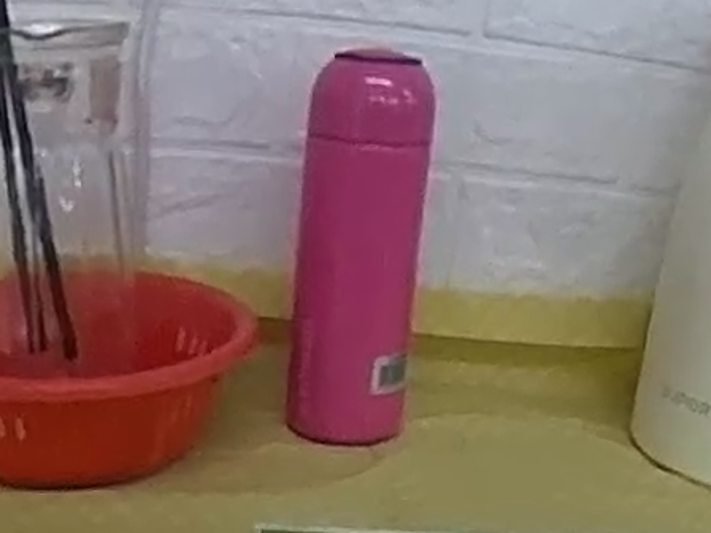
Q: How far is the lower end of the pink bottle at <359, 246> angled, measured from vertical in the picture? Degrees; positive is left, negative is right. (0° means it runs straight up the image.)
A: 4
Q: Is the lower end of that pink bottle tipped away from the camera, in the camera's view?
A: yes
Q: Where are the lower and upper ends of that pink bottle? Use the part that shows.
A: <346, 446> and <376, 48>
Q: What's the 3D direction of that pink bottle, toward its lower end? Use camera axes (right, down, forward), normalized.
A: (-0.06, 0.97, 0.22)
